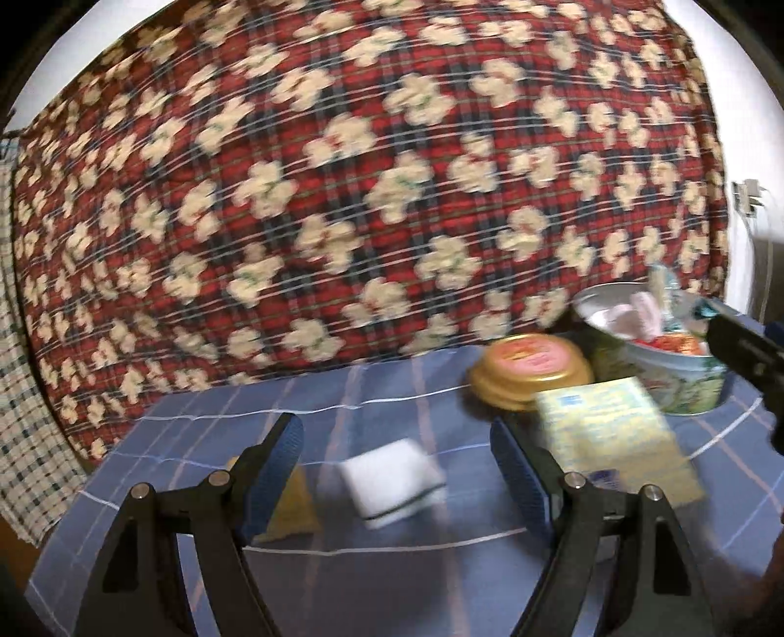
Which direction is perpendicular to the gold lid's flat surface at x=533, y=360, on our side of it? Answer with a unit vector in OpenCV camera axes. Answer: [-0.17, -0.92, -0.35]
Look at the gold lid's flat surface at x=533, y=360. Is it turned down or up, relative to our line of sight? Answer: Up
